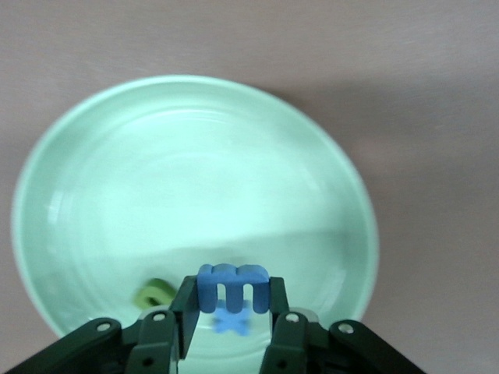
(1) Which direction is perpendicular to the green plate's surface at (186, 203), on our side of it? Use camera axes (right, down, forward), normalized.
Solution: (-0.04, 0.29, -0.95)
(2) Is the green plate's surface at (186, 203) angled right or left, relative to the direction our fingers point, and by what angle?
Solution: left by 2°
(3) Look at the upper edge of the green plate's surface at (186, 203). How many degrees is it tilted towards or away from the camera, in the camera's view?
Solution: towards the camera by 21°
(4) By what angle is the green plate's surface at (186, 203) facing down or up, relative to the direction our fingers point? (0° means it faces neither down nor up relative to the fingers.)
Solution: down by 13°
